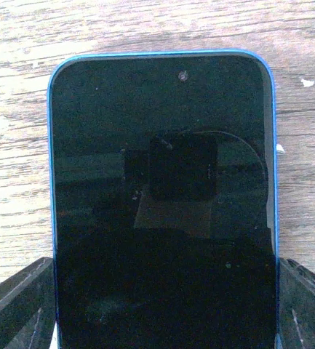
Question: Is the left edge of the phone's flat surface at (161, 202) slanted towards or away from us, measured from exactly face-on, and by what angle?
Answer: Away from us by 2 degrees.

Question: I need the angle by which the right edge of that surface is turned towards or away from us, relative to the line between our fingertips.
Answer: Towards us by 1 degree.

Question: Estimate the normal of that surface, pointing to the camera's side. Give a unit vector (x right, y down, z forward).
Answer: (-0.05, 0.00, -1.00)

